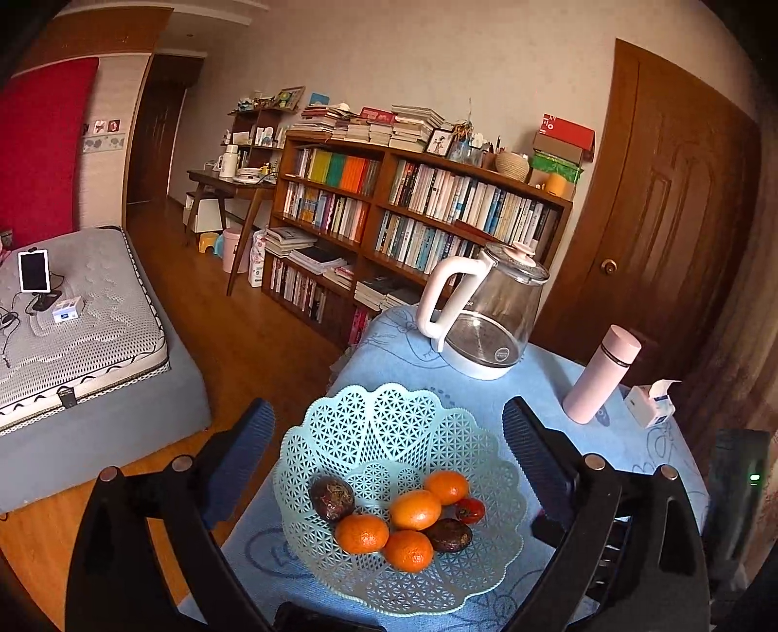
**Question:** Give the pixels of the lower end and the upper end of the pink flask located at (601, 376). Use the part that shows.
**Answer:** (571, 419) and (628, 331)

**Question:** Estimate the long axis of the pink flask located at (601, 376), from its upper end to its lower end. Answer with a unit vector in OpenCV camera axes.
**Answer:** x=-0.23, y=0.85, z=0.47

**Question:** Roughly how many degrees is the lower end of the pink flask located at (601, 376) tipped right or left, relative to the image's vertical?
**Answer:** 33 degrees left

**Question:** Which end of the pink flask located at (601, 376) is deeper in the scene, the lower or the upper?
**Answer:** The lower end

